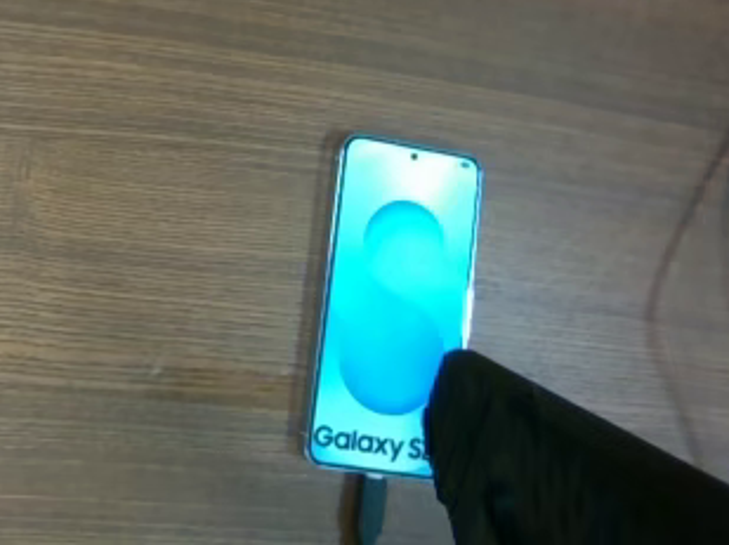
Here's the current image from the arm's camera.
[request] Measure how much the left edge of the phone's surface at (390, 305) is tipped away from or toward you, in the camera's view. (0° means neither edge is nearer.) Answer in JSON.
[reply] {"direction": "toward", "degrees": 31}
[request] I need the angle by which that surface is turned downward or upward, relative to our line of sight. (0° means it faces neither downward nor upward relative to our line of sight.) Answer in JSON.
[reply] {"direction": "down", "degrees": 7}
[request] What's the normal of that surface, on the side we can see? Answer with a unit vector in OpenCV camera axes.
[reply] (0.49, 0.06, -0.87)
